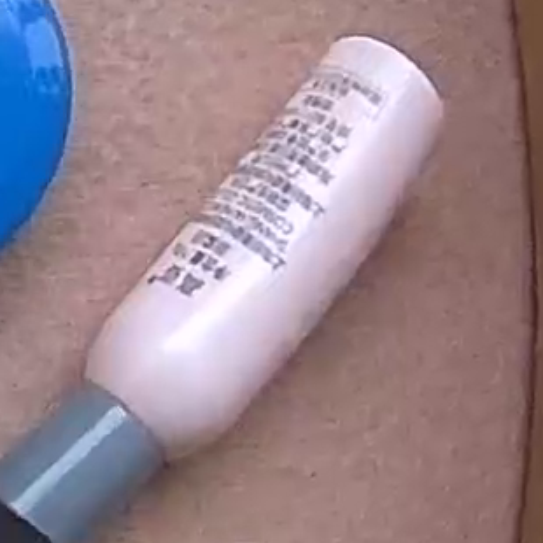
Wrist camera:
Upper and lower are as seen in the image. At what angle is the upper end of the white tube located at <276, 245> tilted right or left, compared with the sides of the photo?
38° right
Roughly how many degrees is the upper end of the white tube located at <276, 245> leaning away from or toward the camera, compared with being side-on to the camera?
19° away
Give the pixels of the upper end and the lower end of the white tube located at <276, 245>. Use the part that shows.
<407, 59> and <128, 418>
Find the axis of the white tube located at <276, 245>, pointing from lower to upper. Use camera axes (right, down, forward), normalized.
[0.62, -0.73, 0.30]
